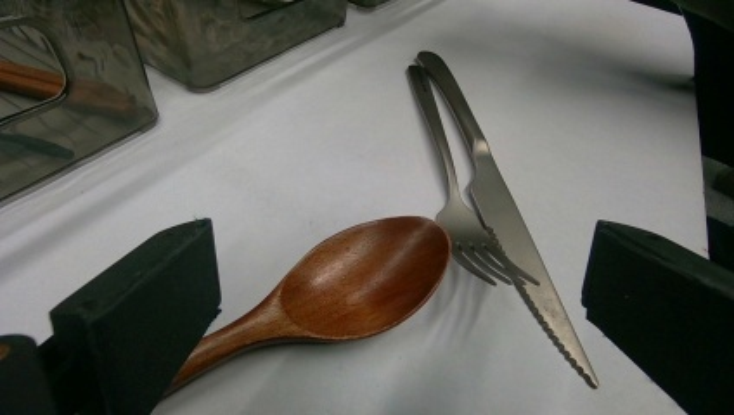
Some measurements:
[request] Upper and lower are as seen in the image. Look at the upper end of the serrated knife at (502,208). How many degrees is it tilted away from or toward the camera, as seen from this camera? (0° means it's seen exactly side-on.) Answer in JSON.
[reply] {"direction": "away", "degrees": 42}
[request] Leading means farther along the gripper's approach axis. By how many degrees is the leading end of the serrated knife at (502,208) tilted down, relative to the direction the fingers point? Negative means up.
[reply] -33
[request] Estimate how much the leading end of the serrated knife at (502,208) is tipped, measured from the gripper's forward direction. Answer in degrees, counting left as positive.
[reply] 7
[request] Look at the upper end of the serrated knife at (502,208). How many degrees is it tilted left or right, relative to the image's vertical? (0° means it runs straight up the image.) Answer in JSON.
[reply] {"direction": "left", "degrees": 24}
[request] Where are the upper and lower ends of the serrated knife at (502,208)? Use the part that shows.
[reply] (431,46) and (581,391)
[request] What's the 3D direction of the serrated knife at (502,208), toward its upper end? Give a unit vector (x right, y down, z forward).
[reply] [-0.11, -0.77, 0.63]
